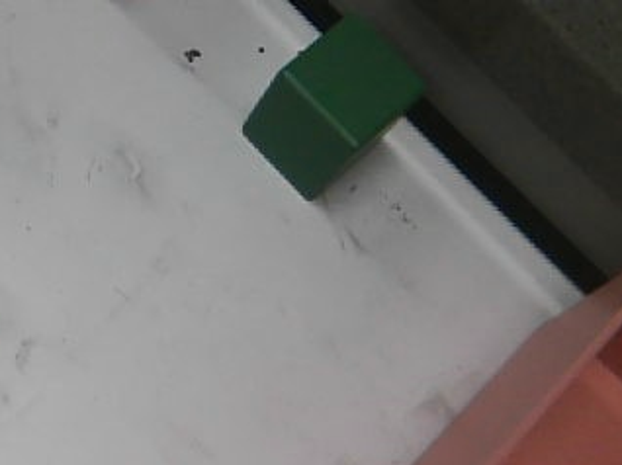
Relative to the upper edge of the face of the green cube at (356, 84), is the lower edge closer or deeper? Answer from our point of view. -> Closer
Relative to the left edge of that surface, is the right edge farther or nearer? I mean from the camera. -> Farther
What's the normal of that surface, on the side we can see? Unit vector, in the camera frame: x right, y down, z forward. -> (0.36, -0.38, -0.85)
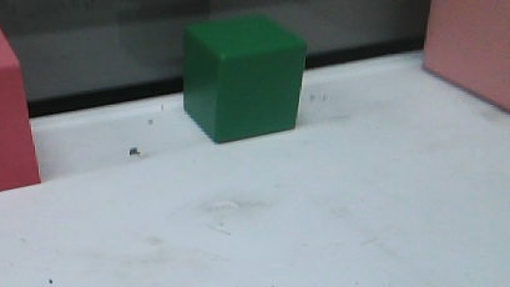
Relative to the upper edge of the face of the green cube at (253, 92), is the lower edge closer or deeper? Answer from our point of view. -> Deeper
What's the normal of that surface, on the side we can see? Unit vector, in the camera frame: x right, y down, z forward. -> (0.42, 0.46, -0.78)
